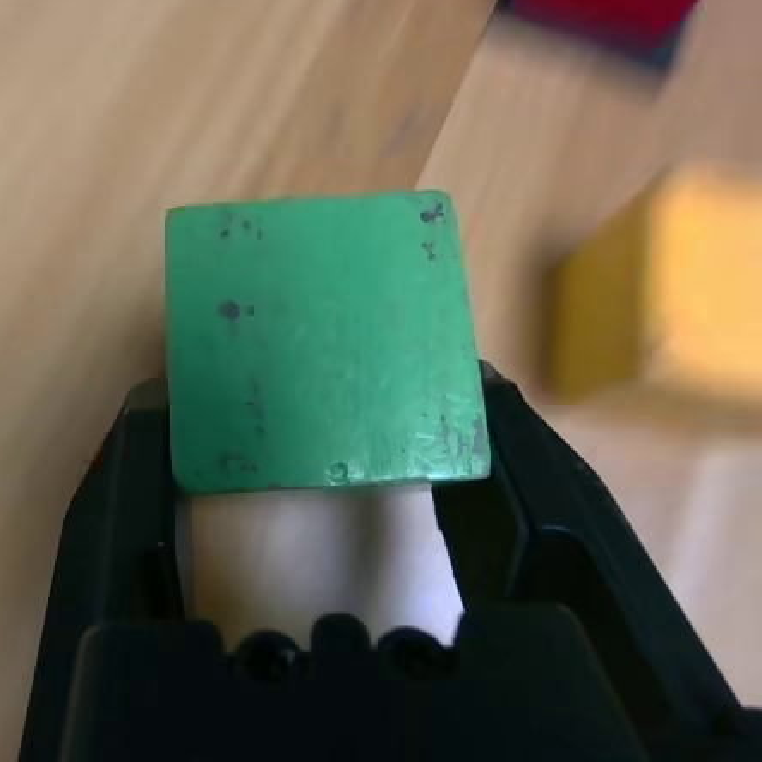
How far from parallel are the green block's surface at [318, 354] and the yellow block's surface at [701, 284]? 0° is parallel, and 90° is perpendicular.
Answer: 4 degrees.
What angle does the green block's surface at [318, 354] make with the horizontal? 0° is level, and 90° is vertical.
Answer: 4 degrees.
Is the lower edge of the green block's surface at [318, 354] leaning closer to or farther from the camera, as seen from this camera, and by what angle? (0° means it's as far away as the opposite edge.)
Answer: 13 degrees closer.
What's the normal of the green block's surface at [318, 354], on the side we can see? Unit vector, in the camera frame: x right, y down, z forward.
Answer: x=0.18, y=-0.19, z=-0.97
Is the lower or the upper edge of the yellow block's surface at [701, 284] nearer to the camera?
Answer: Lower.
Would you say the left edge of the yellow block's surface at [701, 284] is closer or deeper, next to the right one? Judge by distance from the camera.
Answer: Closer.
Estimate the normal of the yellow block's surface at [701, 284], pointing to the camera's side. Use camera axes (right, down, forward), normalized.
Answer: x=0.21, y=-0.24, z=-0.95
